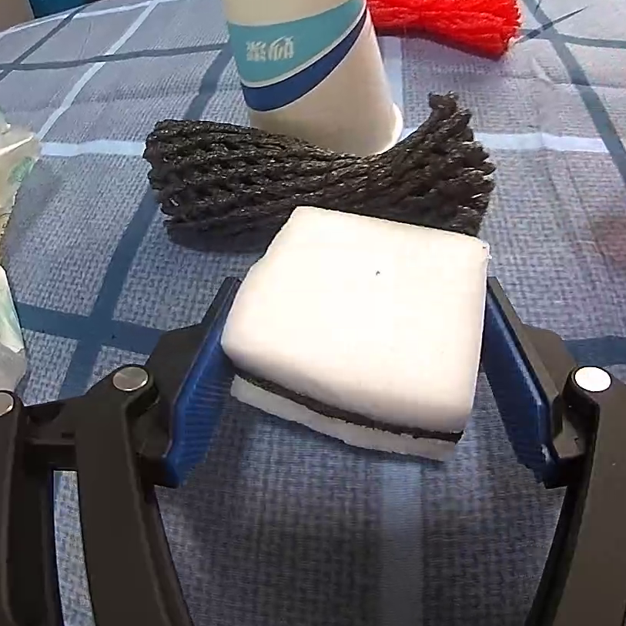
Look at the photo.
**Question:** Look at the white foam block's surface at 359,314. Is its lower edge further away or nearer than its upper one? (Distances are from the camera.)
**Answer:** Nearer

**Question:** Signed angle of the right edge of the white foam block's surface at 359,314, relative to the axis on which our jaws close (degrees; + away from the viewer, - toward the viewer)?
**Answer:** -1

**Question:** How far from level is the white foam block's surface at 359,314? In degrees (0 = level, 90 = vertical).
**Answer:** 5 deg

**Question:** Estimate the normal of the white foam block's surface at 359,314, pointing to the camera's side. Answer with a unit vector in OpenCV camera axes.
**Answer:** [-0.08, -0.57, -0.82]

